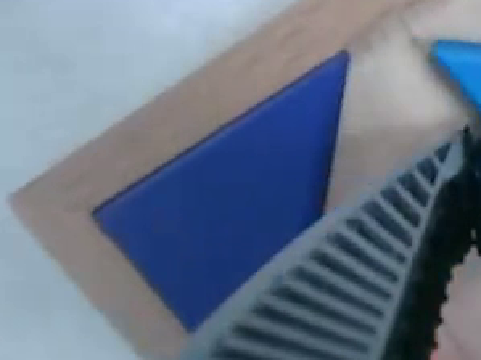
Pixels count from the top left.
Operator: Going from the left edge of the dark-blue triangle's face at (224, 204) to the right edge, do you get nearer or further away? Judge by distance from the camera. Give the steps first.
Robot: Normal (right, down, forward): (-0.28, 0.46, -0.84)
Result: nearer
